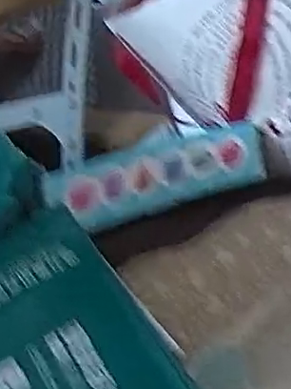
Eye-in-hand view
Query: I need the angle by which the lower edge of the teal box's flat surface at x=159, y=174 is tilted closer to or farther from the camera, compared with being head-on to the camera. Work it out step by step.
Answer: Normal (right, down, forward): (0.26, -0.05, -0.96)
Result: 5° closer.
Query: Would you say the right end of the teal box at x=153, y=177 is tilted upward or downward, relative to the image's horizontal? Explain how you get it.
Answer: Ends: right x=263, y=151; left x=45, y=211
Result: Up.
